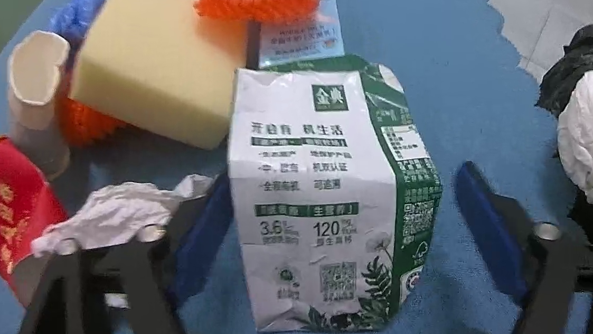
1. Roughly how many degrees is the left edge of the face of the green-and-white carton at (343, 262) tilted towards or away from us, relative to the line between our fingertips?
7 degrees towards
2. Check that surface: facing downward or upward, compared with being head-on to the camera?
Down
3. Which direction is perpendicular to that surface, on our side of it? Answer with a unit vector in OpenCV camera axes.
(-0.01, 0.37, -0.93)
